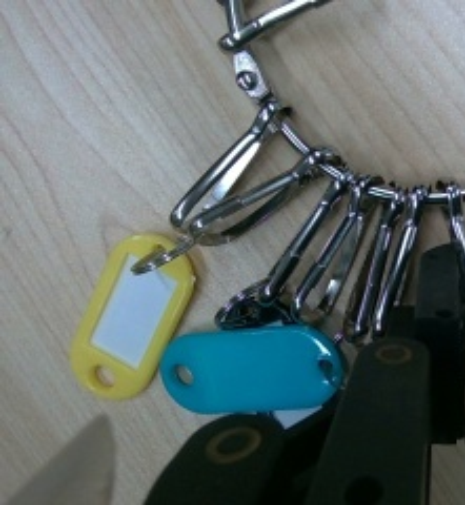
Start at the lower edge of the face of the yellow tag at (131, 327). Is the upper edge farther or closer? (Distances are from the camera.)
Closer.

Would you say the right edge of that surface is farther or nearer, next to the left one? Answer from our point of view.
Nearer.

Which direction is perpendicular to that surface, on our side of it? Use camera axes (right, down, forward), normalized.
(-0.46, 0.16, -0.87)

